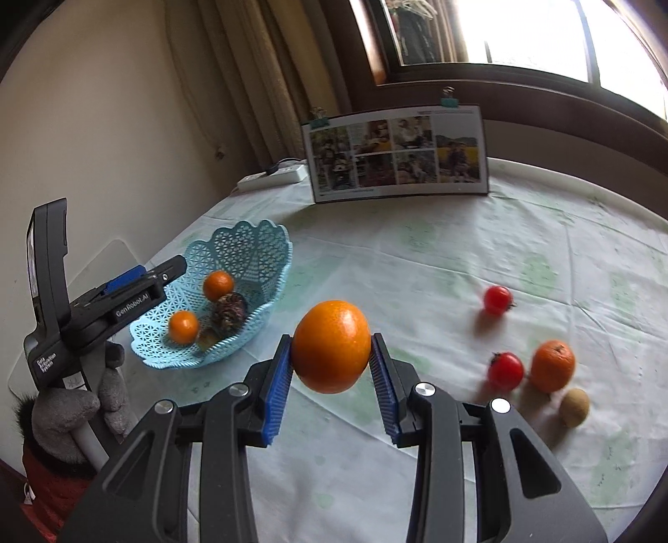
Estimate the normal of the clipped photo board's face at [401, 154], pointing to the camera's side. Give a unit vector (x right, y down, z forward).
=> x=-0.32, y=0.42, z=-0.85
